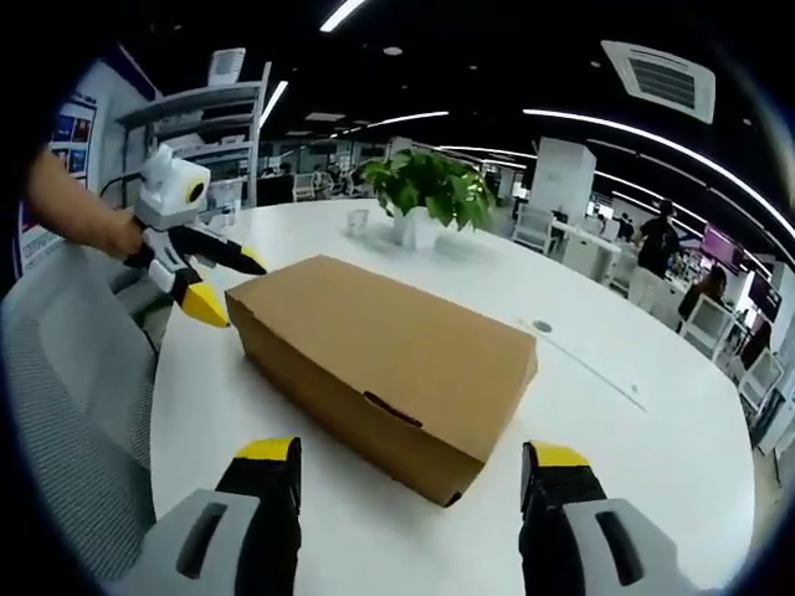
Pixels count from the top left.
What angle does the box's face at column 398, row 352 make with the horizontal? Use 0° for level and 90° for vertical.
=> 0 degrees
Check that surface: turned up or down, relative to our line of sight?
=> up
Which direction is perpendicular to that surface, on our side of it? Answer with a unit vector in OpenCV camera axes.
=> [0.09, -0.89, -0.45]
